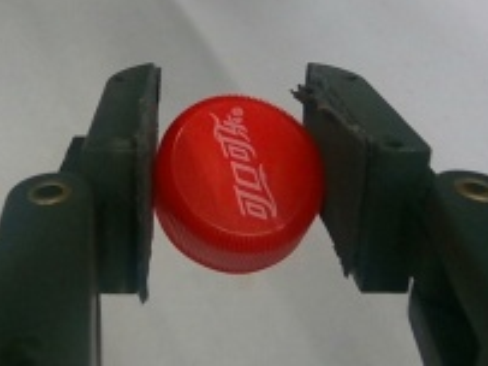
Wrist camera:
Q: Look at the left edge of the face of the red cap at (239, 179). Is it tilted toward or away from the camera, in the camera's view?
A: Toward
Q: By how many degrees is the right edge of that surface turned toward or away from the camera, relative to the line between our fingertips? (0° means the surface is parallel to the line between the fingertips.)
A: Away by 5 degrees
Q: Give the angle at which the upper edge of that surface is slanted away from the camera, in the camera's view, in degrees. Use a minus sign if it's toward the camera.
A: 21
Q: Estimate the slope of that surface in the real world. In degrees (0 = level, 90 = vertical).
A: 8 degrees
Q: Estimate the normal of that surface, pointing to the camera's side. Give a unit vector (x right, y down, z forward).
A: [0.19, -0.35, -0.92]
